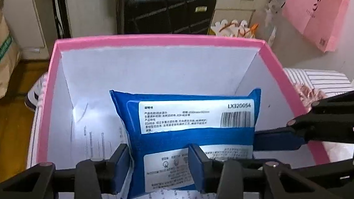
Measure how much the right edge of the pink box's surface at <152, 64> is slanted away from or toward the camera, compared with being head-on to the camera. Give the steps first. Normal (right, down, forward): (0.20, 0.79, -0.58)
Result: Away from the camera by 11°.
